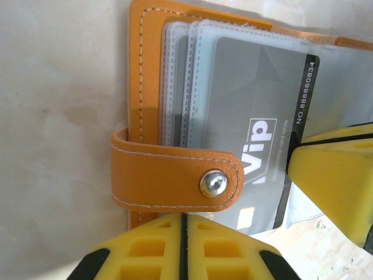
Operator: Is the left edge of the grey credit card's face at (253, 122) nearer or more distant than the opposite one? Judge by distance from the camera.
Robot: Nearer.
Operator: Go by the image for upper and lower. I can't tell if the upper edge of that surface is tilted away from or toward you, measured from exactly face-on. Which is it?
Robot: Toward.
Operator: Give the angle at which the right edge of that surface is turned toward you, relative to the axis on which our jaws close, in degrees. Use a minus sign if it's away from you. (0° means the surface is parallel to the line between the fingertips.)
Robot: -24
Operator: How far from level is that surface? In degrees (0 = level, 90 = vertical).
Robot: 3 degrees.
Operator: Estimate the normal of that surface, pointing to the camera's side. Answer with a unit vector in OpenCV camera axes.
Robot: [0.42, 0.26, -0.87]
